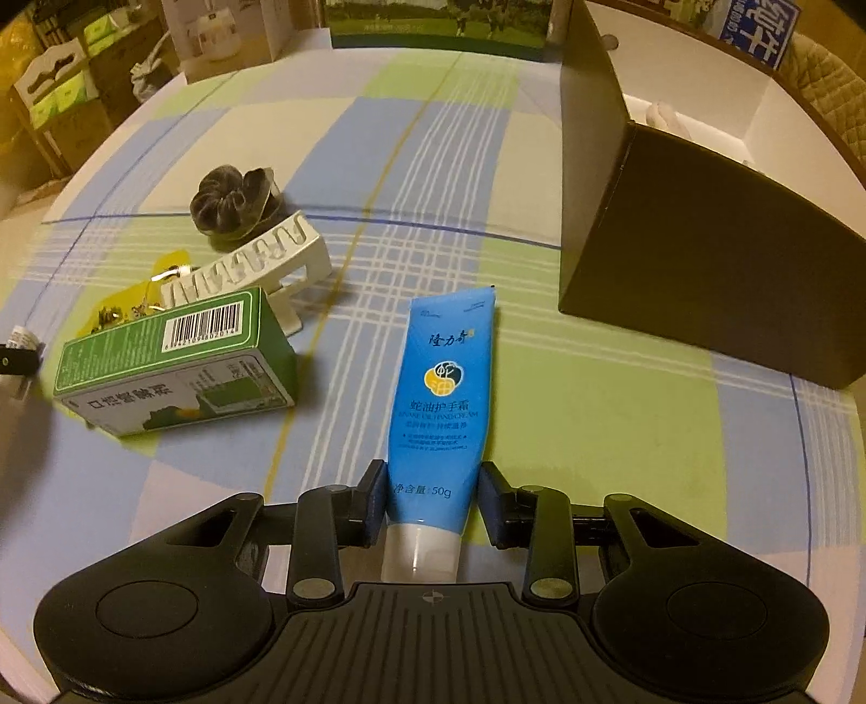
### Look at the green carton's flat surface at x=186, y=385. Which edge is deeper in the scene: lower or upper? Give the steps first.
Normal (right, down, forward): x=0.22, y=0.83, z=-0.52
Result: The lower edge.

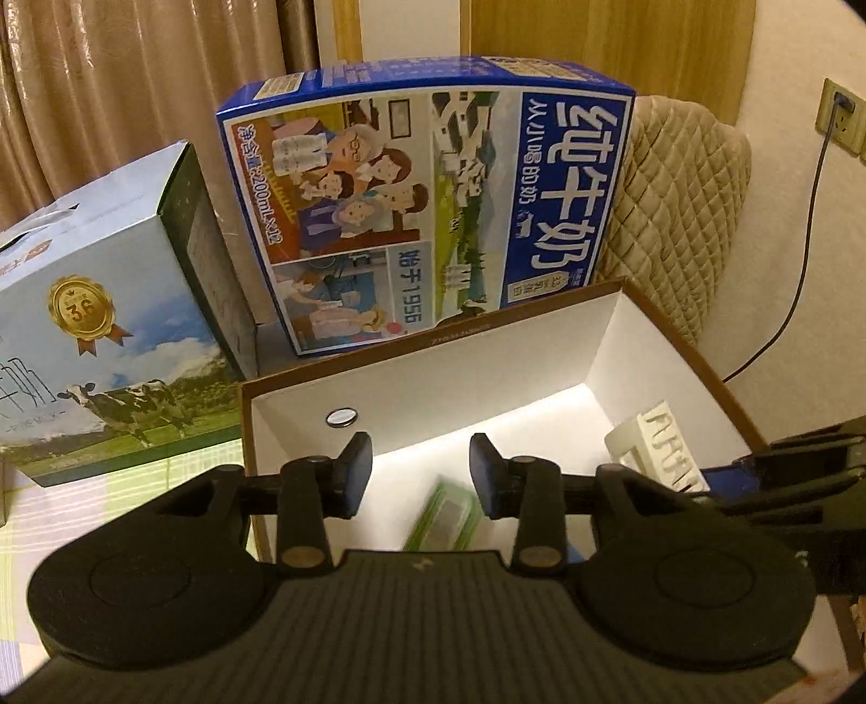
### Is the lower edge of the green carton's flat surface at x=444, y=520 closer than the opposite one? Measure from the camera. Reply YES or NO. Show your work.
Normal (right, down, forward): x=-0.02, y=-0.67, z=-0.75
Result: YES

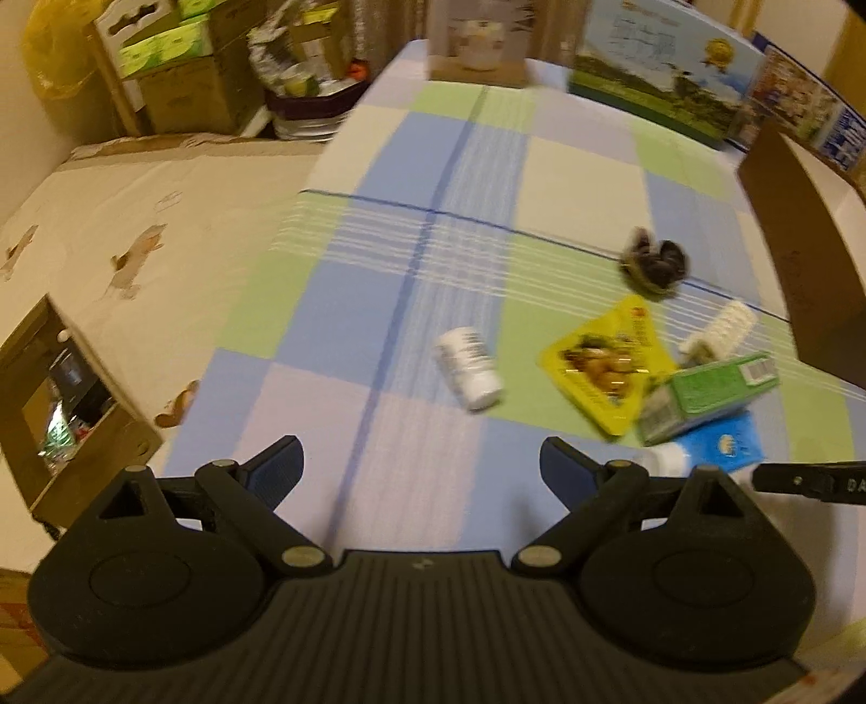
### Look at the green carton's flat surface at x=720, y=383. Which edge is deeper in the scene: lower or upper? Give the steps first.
Normal (right, down, forward): x=0.08, y=-0.46, z=-0.89
Result: The upper edge.

